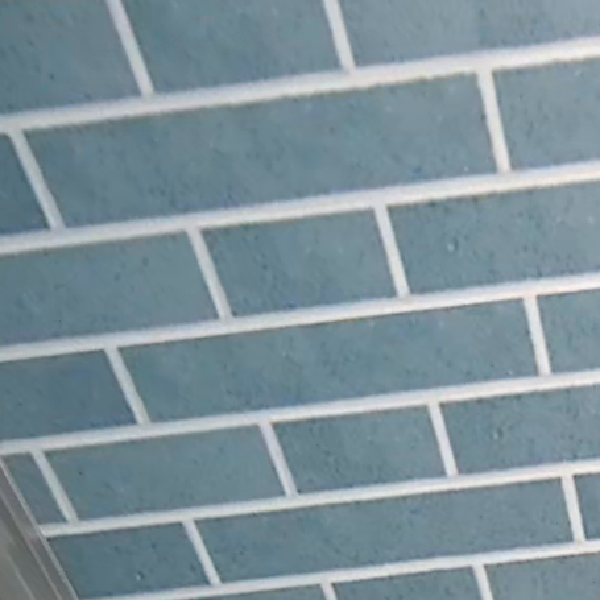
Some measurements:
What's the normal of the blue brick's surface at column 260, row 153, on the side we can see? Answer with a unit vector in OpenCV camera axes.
(-0.37, 0.15, -0.92)
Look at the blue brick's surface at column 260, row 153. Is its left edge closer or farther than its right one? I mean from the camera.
farther
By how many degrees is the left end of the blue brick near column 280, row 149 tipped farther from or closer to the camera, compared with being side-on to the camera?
farther by 23 deg
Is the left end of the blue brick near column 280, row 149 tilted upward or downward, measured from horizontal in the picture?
down
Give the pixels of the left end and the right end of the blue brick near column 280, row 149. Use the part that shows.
column 48, row 184 and column 484, row 120
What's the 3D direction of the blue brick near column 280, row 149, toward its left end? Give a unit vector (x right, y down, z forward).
(-0.89, 0.22, 0.40)
